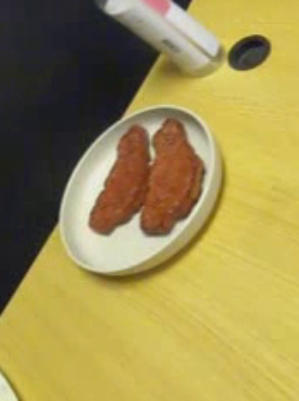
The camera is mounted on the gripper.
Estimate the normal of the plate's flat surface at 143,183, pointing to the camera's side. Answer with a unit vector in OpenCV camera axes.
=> (-0.59, -0.43, -0.69)
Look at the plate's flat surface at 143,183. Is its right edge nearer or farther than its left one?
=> nearer
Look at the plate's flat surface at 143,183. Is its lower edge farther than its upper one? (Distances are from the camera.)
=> no
